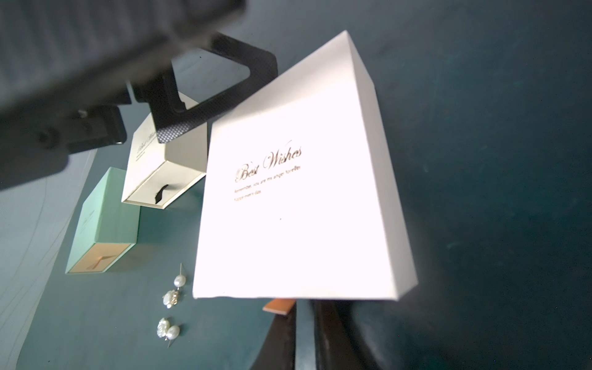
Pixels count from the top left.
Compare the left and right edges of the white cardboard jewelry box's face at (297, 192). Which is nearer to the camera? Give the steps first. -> Normal (right, down, forward): (-0.58, -0.31, -0.76)
Result: right
